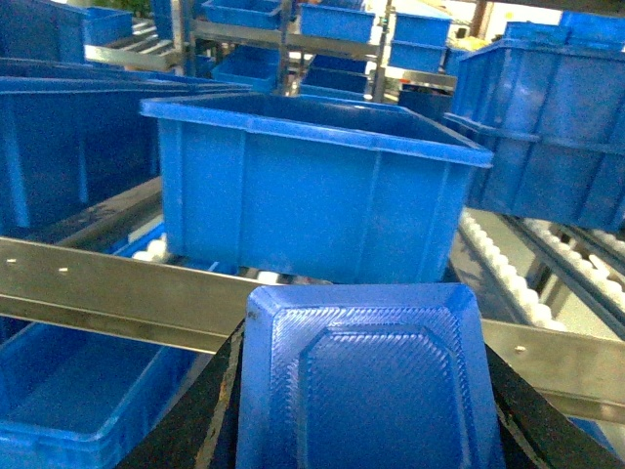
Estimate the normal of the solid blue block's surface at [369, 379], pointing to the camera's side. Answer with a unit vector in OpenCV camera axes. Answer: (0.06, -0.25, -0.97)
